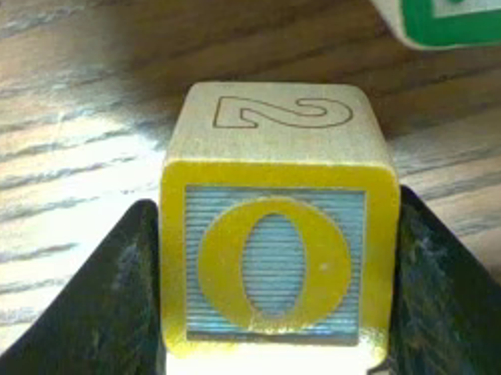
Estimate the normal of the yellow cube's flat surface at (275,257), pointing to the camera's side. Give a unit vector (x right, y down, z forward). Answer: [-0.03, 0.35, -0.94]
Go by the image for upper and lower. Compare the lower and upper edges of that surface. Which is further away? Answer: Lower
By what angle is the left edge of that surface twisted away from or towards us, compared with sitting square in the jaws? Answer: 1 degree away
